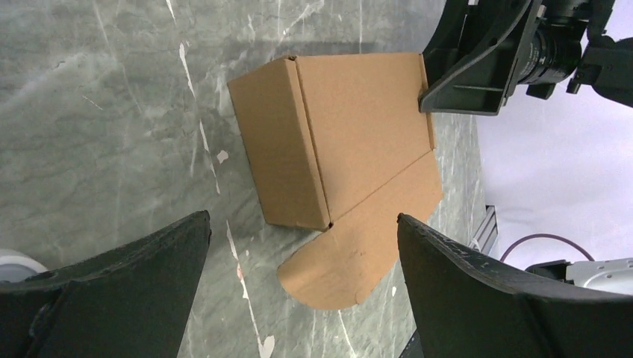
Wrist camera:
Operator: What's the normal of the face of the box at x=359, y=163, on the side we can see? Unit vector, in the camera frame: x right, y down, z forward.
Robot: x=0.76, y=-0.07, z=-0.64
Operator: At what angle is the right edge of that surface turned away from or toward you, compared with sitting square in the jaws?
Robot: away by 50°
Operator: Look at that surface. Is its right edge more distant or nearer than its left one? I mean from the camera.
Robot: more distant
